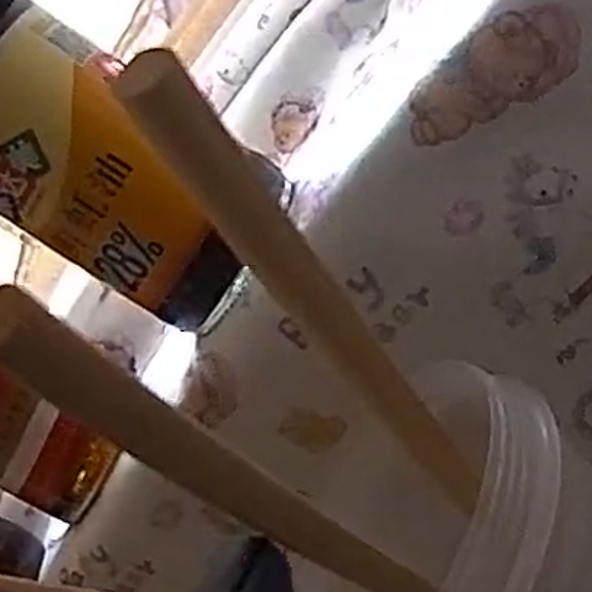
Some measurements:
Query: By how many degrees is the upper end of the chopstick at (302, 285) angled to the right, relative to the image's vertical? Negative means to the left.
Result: -37
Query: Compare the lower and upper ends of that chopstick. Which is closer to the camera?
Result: Upper.
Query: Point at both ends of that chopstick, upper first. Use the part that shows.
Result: (136, 57) and (478, 505)
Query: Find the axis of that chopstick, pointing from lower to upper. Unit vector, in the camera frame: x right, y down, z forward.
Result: x=-0.45, y=-0.56, z=-0.70
